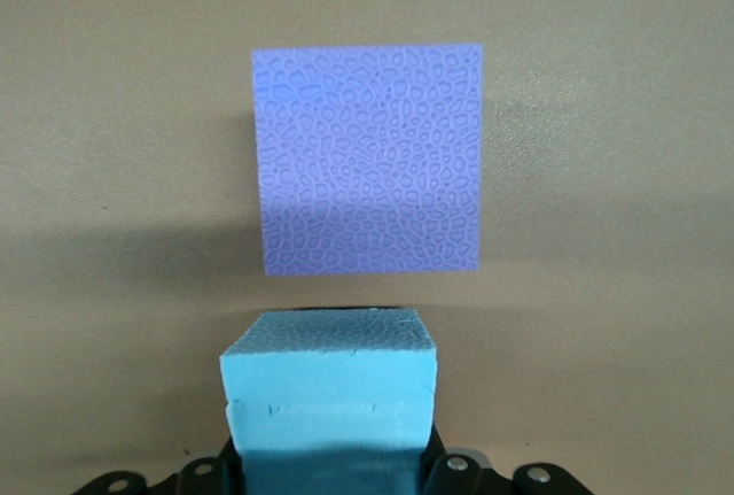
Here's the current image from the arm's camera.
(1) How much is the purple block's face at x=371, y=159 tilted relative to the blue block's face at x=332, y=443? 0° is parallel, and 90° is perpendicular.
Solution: 2 degrees
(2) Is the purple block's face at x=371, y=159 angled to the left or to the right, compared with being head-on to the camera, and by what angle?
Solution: 1 degree right
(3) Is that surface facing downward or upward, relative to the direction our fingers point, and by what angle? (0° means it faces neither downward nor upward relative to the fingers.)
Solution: 4 degrees down
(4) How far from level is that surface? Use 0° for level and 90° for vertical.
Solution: 1 degree
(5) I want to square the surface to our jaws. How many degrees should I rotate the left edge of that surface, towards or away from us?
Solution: 0 degrees
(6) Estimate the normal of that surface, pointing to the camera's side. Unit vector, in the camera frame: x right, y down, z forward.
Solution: x=0.01, y=0.12, z=-0.99
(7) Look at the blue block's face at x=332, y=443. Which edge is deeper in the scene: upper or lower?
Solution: Lower
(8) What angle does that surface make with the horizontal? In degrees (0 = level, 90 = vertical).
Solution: 3 degrees
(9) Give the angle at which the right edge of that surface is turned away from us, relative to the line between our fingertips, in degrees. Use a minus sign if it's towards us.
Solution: 3
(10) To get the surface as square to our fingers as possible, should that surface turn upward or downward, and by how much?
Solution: Turn it 4 degrees up
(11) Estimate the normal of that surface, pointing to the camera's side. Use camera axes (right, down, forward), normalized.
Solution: x=0.05, y=0.11, z=-0.99
